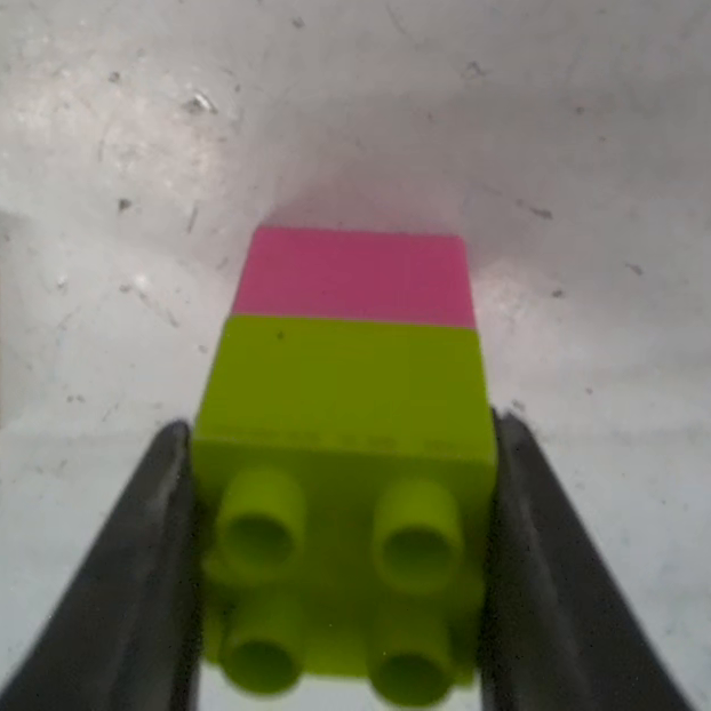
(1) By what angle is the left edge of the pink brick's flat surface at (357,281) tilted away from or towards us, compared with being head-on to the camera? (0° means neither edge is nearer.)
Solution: 4 degrees towards.
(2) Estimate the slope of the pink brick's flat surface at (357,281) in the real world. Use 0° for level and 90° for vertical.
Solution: 87 degrees.
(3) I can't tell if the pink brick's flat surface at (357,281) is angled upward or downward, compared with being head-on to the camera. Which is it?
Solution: Up.
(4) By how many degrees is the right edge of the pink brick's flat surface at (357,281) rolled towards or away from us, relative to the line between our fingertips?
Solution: 2 degrees away.
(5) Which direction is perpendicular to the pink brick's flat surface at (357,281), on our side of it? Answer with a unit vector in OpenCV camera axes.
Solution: [0.04, -0.81, -0.58]
